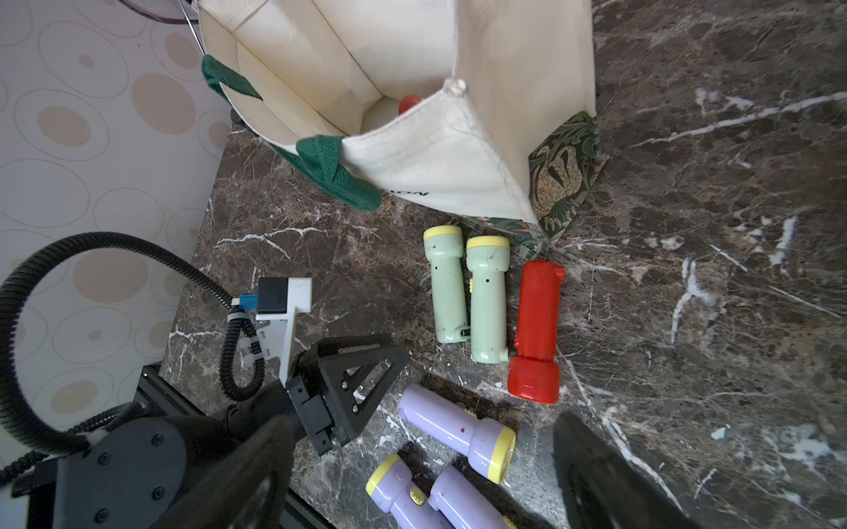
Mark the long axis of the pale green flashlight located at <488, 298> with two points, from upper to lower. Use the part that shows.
<487, 235> and <489, 363>
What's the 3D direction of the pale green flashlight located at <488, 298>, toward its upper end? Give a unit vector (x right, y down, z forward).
[0.01, -1.00, 0.10]
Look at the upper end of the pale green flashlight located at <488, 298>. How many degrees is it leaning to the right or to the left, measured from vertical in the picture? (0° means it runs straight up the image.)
Left by 1°.
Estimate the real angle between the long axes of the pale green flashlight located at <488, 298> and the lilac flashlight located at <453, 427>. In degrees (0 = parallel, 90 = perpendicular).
77°.
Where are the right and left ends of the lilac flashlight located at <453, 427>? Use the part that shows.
<511, 461> and <401, 396>
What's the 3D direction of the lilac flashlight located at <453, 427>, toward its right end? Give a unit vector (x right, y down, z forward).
[0.81, 0.19, -0.56]
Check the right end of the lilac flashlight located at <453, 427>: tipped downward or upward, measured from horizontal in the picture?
Down.
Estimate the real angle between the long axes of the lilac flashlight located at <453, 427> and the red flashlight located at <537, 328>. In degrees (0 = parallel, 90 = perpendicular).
79°.
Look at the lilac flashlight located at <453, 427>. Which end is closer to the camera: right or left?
Right.
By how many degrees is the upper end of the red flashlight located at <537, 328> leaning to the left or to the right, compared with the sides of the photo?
Right by 3°.
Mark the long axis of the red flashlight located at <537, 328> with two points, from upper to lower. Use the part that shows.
<541, 261> and <533, 401>
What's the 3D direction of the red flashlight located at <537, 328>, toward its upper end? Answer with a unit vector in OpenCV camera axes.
[0.14, -0.96, 0.22]
